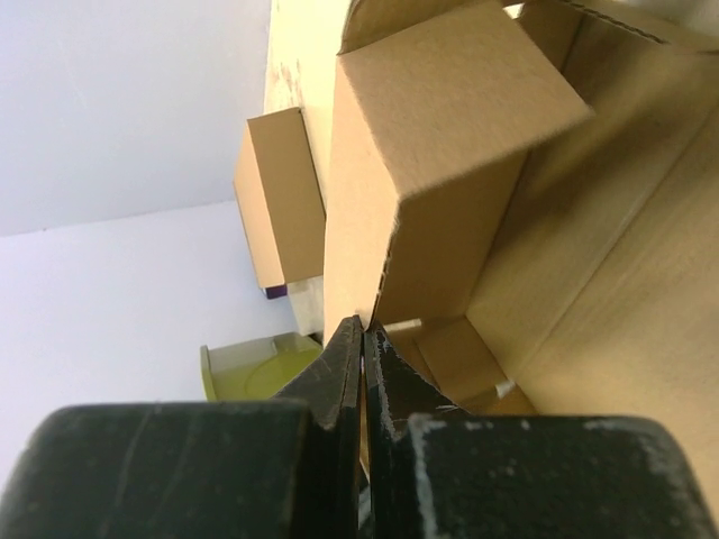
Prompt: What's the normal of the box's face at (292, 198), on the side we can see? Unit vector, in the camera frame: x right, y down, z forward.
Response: (0.33, -0.06, -0.94)

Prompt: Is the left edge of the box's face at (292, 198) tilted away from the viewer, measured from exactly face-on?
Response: No

